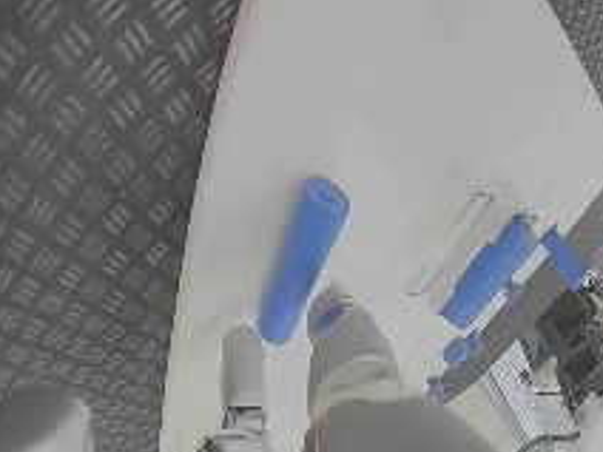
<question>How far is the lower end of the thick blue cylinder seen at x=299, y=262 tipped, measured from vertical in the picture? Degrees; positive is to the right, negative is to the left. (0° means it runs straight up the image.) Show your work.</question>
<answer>Ends: lower x=268, y=339; upper x=332, y=185
Result: -22</answer>
